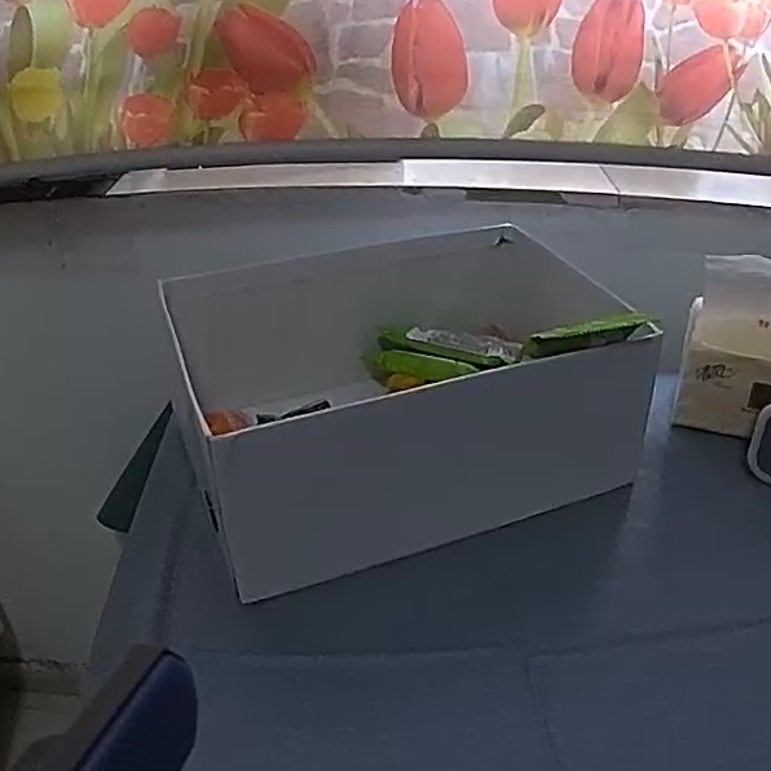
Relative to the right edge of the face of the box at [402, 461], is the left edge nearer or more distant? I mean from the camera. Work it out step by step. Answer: Normal (right, down, forward): [0.38, 0.48, -0.79]
Result: nearer
